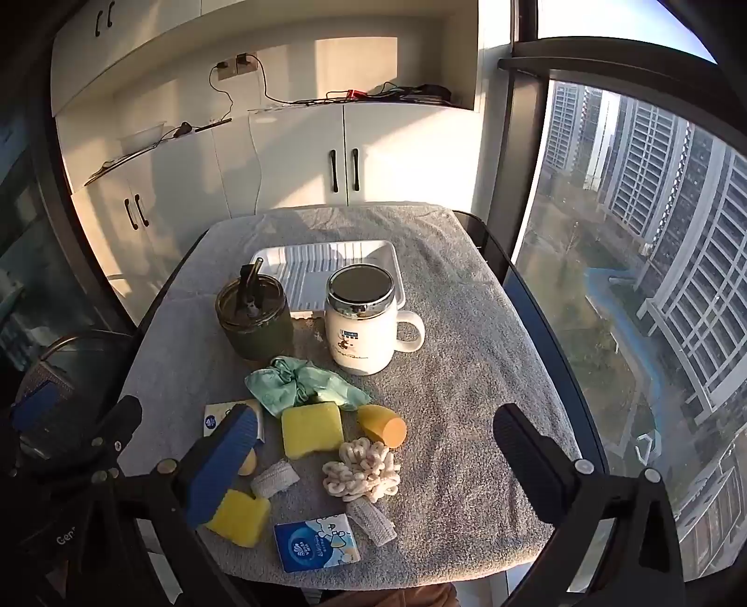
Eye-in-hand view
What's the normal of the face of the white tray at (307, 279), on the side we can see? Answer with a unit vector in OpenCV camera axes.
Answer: (-0.01, -0.73, -0.68)
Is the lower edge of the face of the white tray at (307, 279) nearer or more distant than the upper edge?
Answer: Nearer
